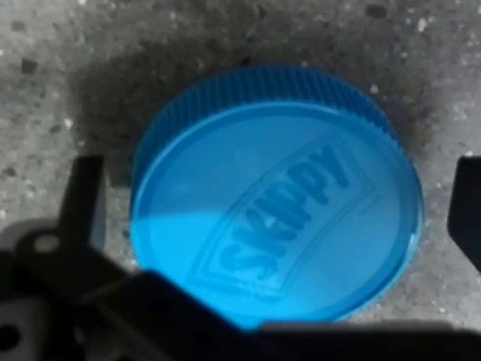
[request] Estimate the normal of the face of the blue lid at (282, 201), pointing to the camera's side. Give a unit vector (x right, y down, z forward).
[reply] x=0.10, y=0.55, z=-0.83
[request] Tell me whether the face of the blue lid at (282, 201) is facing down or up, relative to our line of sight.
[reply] Down.
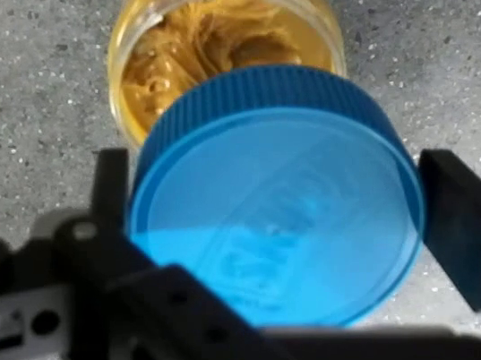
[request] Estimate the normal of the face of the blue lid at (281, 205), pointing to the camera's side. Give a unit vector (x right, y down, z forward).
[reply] x=0.06, y=0.44, z=-0.89
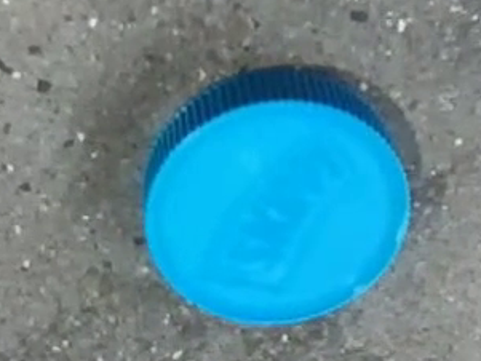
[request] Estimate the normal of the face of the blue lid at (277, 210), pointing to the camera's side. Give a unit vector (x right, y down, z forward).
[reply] x=0.14, y=0.50, z=-0.86
